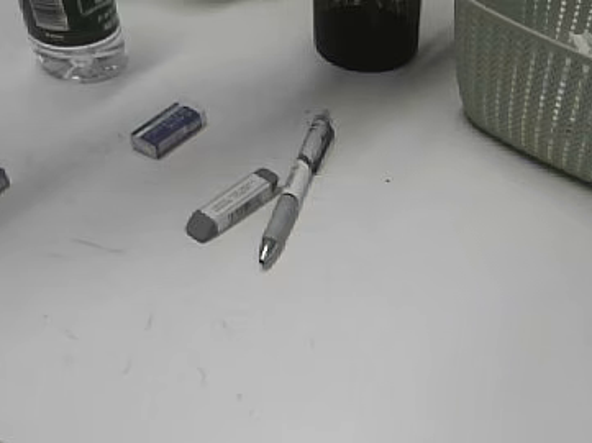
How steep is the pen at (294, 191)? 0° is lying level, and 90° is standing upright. 1°.
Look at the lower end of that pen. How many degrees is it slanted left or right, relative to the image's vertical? 24° left.
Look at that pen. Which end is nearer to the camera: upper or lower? The lower end.
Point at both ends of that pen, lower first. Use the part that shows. (260, 268) and (329, 113)
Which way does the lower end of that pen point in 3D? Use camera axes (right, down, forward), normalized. [-0.30, 0.66, -0.69]
